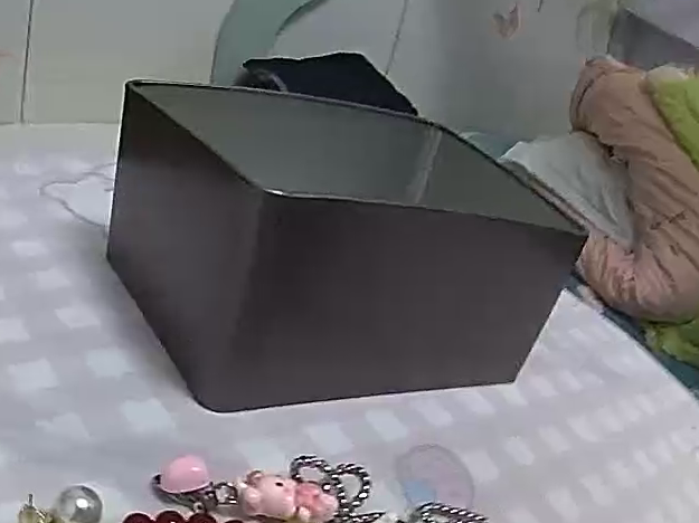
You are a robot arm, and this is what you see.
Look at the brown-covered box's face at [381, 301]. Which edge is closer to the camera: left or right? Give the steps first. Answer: Normal (right, down, forward): [0.53, 0.52, -0.67]
Result: the left edge
